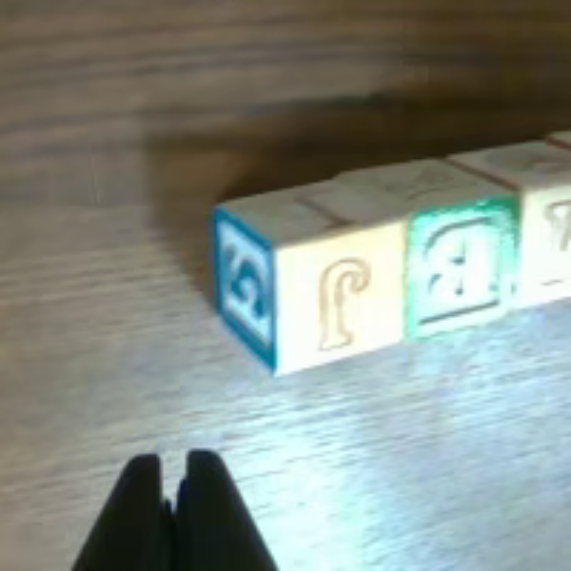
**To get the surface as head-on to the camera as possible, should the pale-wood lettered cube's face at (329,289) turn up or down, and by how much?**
Turn it up by 26°.

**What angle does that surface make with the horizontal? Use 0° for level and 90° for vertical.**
1°.

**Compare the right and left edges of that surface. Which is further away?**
Right.

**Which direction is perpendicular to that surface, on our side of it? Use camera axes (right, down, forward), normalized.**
(0.47, 0.37, -0.80)

